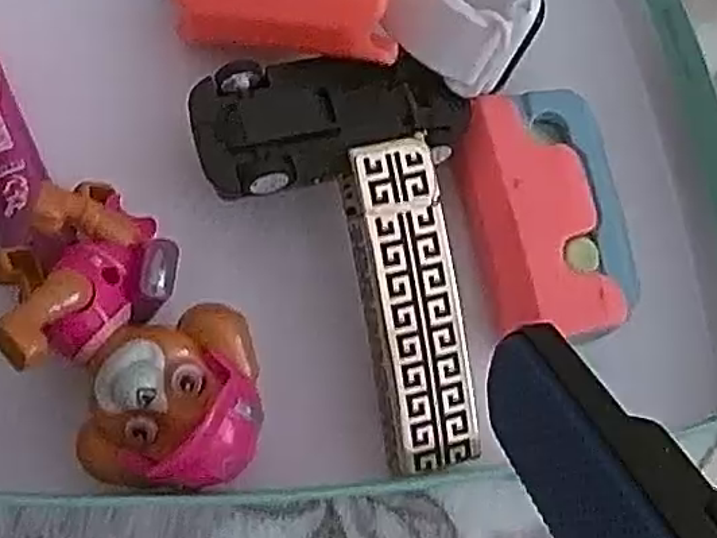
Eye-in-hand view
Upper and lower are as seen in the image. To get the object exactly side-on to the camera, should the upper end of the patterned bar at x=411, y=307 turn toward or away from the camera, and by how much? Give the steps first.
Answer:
Ends: upper x=380, y=141; lower x=435, y=472
Axis, lower to upper (right, down, forward): x=-0.18, y=-0.98, z=-0.04
Result: Turn it 6 deg away from the camera
